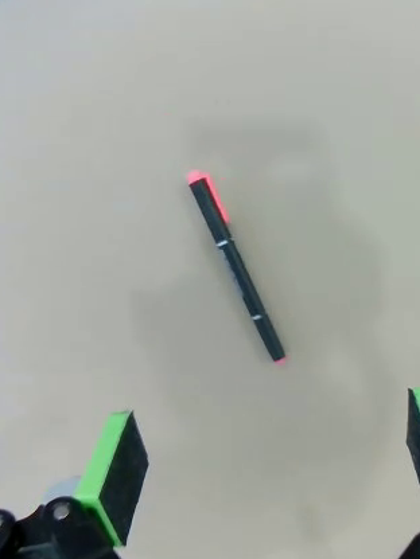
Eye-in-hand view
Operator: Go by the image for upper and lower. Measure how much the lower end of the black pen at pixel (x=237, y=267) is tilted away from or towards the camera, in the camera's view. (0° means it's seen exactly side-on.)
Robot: away by 4°
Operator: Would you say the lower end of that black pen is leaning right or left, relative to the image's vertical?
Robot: right
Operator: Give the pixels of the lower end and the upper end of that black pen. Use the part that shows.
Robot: (x=281, y=363) and (x=194, y=170)
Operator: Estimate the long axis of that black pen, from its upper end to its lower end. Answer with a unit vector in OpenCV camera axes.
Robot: [0.41, 0.91, 0.06]
